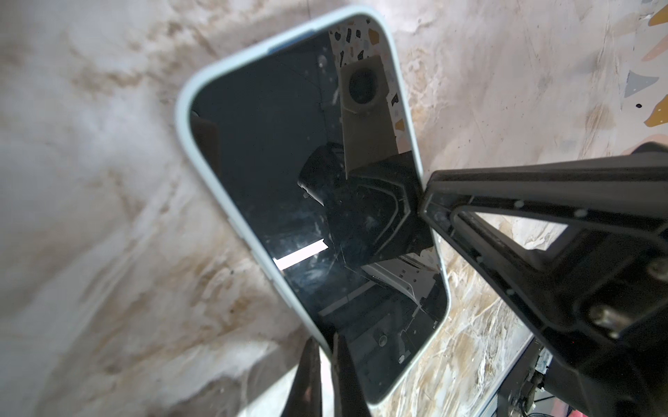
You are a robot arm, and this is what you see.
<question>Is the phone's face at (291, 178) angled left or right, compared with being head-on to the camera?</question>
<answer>right</answer>
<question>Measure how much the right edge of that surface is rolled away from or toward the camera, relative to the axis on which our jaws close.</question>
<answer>away from the camera by 24 deg</answer>
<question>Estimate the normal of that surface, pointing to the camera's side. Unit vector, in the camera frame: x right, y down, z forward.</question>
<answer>x=0.44, y=0.13, z=-0.89</answer>
